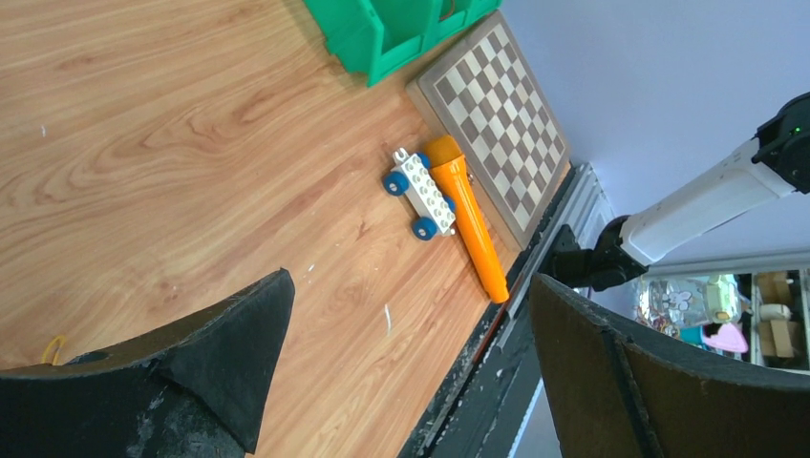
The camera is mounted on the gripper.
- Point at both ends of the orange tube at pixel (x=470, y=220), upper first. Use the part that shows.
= (x=437, y=139) and (x=502, y=302)
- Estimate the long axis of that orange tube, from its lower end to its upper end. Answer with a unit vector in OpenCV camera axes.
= x=-0.40, y=-0.87, z=-0.29
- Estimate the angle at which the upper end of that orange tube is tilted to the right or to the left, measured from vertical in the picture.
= 22° left
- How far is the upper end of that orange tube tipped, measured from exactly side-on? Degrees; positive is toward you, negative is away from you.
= 20
